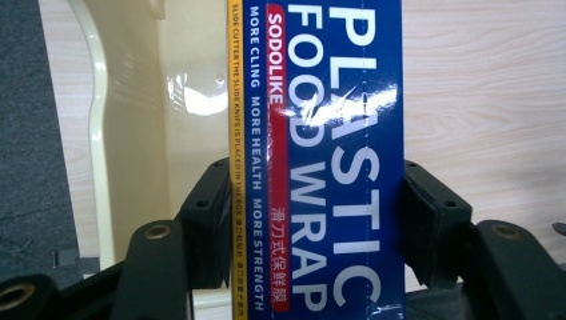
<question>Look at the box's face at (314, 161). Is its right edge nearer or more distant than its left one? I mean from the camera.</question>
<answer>more distant</answer>
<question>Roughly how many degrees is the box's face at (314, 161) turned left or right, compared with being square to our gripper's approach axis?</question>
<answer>right by 5 degrees</answer>
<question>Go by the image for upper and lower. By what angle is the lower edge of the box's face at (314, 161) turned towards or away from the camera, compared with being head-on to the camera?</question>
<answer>0 degrees</answer>
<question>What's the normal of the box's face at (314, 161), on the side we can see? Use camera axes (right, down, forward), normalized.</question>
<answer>x=0.09, y=-0.01, z=-1.00</answer>
